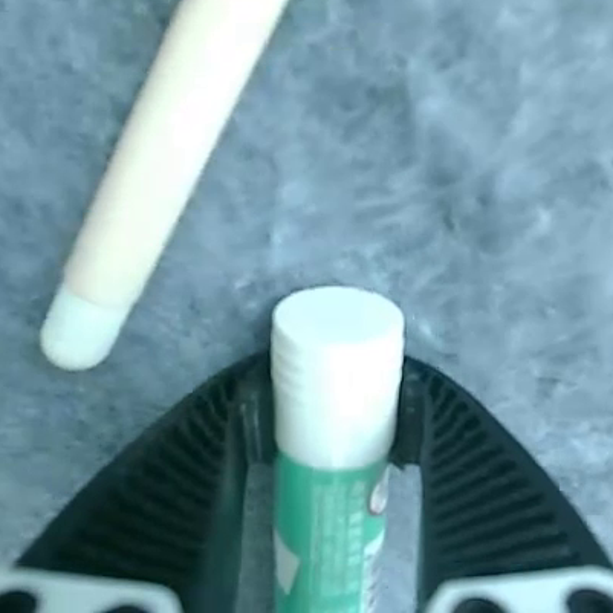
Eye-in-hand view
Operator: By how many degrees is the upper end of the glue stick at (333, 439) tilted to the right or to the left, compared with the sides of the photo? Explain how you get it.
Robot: Ends: upper (337, 286); lower (328, 612)
Result: 2 deg right
